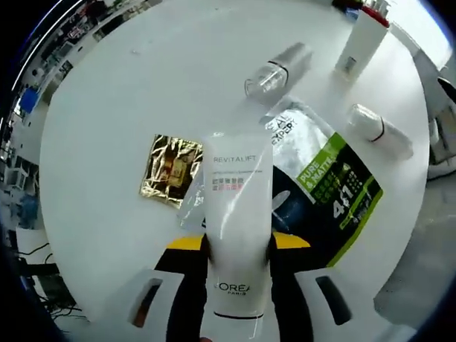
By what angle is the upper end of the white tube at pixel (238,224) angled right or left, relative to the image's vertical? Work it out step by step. Ends: upper (233,128); lower (242,318)
Result: 3° left
